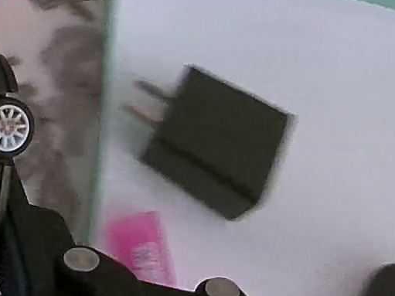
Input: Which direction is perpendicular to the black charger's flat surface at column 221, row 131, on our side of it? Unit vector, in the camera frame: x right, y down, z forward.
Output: [0.29, -0.34, -0.90]
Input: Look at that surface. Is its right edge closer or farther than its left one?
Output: farther
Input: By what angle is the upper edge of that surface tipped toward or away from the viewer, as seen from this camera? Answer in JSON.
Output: {"direction": "away", "degrees": 23}
